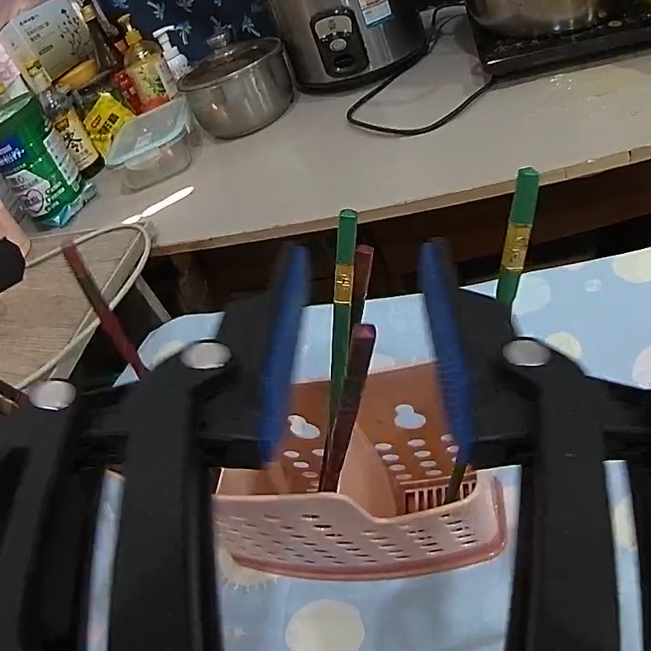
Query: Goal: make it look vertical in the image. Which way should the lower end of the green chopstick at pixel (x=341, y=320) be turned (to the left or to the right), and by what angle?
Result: Turn it 4° right
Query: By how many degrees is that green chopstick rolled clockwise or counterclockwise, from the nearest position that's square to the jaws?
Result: 4° CW
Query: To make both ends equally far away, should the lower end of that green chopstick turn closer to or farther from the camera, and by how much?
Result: Turn it 32° closer to the camera
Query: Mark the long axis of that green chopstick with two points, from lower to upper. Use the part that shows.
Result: (x=334, y=430) and (x=348, y=209)
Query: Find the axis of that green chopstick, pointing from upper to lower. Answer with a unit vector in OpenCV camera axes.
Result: x=-0.05, y=0.85, z=0.52
